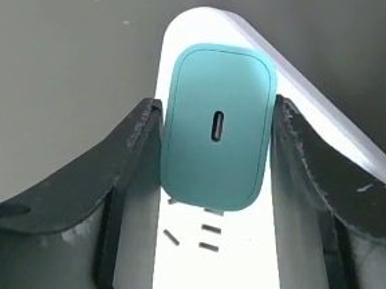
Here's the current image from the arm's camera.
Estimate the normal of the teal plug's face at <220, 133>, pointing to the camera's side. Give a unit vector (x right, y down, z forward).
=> [-0.10, 0.17, -0.98]
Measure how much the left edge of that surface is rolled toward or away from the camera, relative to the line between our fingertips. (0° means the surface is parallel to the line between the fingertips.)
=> away from the camera by 2°
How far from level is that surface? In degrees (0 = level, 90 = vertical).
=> 4°
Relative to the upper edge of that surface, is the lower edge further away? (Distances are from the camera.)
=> yes
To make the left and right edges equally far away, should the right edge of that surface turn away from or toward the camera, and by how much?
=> turn it away from the camera by 3°
